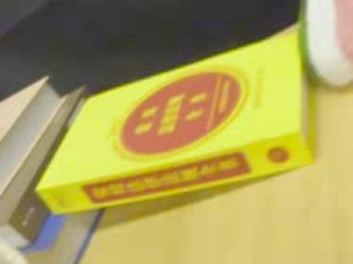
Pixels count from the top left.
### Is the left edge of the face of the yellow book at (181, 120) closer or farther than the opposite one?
Farther

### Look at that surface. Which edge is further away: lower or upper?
Upper

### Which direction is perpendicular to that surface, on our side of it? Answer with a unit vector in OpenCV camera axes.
[-0.43, -0.73, -0.53]

